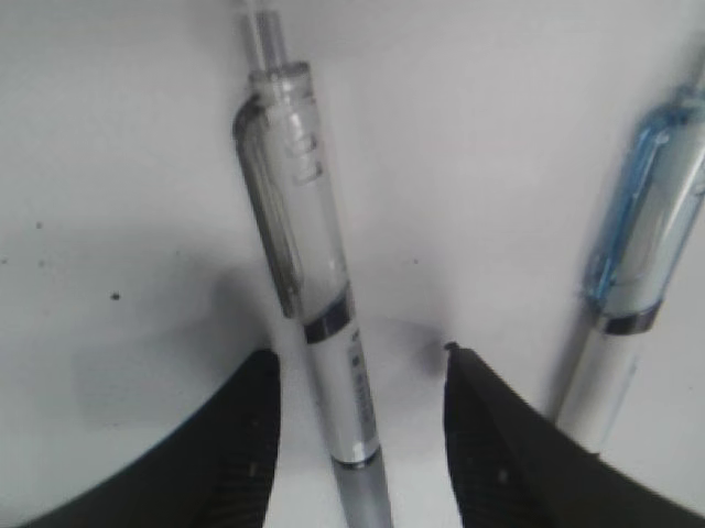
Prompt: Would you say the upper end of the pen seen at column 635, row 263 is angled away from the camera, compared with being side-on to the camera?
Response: no

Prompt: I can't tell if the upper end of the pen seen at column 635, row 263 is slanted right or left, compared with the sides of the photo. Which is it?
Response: right

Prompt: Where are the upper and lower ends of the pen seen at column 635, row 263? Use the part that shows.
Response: column 687, row 67 and column 586, row 449

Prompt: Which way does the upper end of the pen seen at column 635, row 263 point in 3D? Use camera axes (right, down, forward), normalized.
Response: (0.10, -0.94, -0.32)

